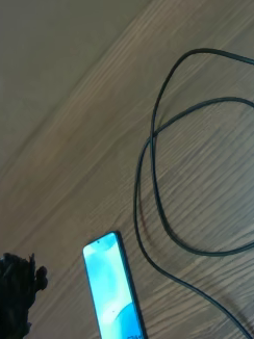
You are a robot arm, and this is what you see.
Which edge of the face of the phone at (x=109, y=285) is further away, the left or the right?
Left

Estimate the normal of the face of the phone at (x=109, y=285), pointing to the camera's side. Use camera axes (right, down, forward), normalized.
(-0.68, -0.12, -0.73)

